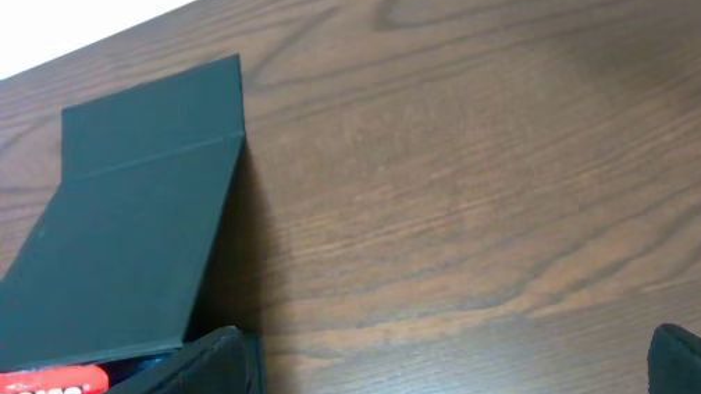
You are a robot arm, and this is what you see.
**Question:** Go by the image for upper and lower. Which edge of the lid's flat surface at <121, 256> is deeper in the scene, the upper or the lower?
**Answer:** Upper.

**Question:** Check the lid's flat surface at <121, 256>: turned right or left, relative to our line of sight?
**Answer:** Left.

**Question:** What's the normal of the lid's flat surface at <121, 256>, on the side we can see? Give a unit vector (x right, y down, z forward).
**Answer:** [-0.42, -0.57, -0.70]

